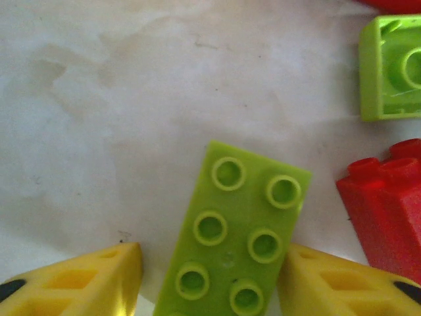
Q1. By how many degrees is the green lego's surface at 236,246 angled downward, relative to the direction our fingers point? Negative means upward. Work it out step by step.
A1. Normal (right, down, forward): (0.02, 0.04, -1.00)
Fingers: (-0.01, -0.43, 0.90)
Result: -23

